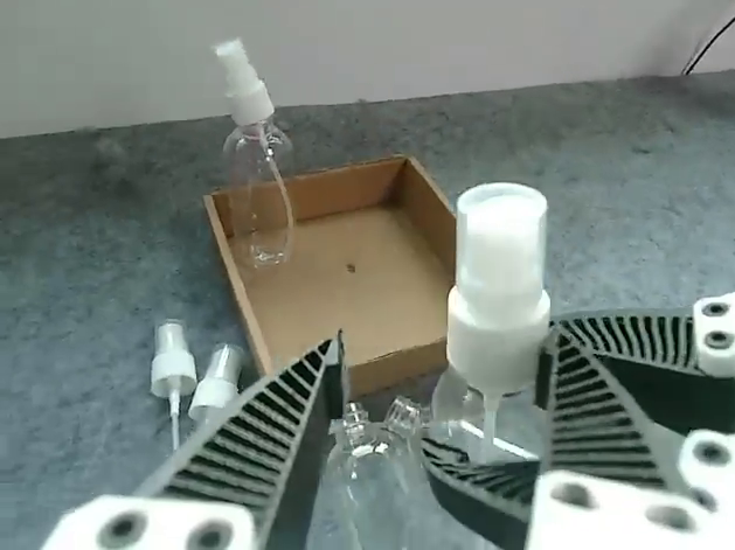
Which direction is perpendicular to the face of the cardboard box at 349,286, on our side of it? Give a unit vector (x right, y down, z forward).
(0.08, -0.64, -0.77)
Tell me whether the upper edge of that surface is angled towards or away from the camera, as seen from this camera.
Away from the camera
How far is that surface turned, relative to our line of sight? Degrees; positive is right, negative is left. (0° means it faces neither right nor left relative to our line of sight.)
4
